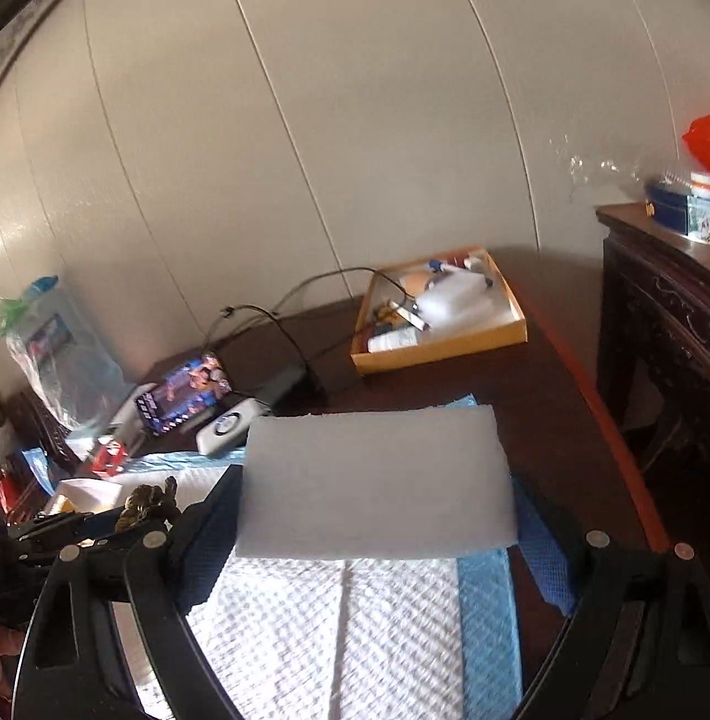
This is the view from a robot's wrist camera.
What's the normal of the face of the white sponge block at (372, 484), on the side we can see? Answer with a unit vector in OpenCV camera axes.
(-0.10, -0.61, -0.79)
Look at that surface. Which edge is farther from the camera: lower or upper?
The upper edge.
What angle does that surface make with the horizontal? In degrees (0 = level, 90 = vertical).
24 degrees.
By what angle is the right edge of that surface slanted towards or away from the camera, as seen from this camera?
4 degrees towards the camera.
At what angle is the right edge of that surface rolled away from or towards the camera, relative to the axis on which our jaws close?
3 degrees towards the camera.
